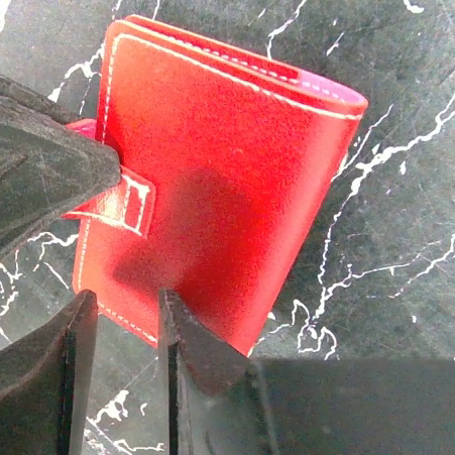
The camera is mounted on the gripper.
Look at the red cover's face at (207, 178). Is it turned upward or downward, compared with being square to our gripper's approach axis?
Up
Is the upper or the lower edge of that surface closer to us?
Upper
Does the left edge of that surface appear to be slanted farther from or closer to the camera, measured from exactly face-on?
Farther
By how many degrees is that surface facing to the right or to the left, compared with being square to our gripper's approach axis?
37° left
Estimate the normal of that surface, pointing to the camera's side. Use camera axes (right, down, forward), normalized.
[-0.42, 0.33, -0.84]
